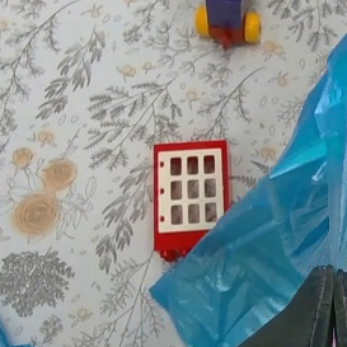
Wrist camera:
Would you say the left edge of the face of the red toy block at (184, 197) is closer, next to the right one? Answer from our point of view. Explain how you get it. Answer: Normal (right, down, forward): [-0.22, -0.35, -0.91]
Result: nope
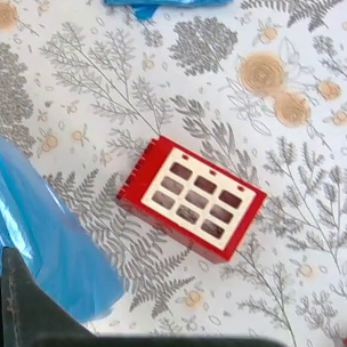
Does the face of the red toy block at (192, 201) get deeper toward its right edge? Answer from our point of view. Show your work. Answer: Normal (right, down, forward): [0.23, -0.24, -0.94]
Result: yep
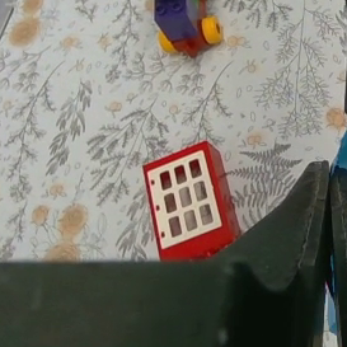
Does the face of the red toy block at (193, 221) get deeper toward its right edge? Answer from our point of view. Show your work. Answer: Normal (right, down, forward): [-0.43, -0.30, -0.85]
Result: nope
